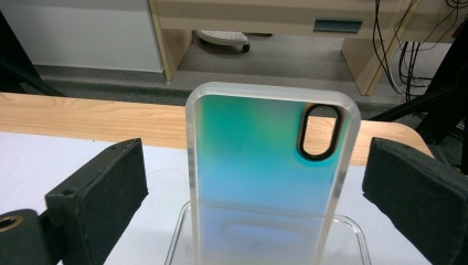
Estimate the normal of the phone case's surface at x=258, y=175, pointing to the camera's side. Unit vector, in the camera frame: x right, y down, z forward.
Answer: x=-0.09, y=0.47, z=-0.88
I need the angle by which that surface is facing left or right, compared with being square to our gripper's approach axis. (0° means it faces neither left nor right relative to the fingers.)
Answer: 6° left.
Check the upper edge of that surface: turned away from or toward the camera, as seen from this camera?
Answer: Toward the camera.
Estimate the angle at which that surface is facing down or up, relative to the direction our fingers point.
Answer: 10° down.
